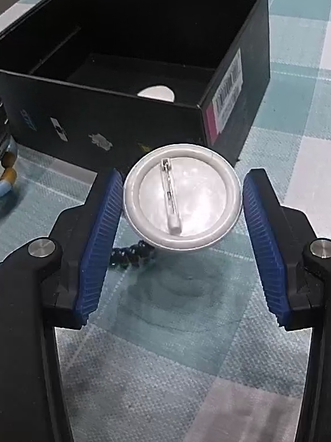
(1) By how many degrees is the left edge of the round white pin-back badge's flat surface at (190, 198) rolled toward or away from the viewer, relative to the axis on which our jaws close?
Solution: away from the viewer by 5 deg
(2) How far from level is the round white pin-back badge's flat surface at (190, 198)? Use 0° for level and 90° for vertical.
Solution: 13 deg
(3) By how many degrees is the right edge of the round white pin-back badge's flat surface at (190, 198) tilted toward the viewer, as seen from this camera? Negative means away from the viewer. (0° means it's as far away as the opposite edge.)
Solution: 4
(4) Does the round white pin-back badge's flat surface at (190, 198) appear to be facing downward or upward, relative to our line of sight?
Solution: upward
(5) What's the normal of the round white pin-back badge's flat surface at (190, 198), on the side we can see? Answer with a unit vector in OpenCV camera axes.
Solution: (-0.12, -0.31, -0.94)
